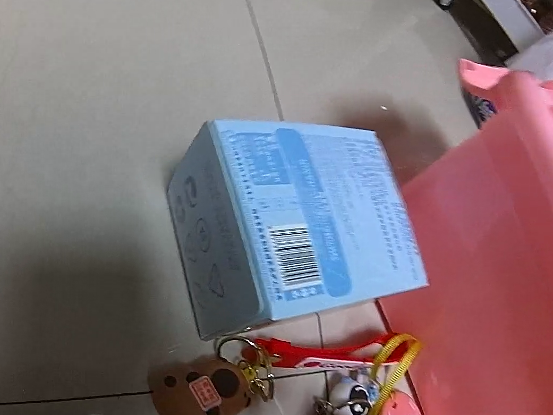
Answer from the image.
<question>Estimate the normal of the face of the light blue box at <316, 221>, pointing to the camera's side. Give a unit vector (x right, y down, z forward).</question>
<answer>[0.47, -0.40, -0.78]</answer>
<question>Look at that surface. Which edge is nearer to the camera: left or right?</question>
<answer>left</answer>
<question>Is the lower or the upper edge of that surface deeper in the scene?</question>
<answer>upper</answer>
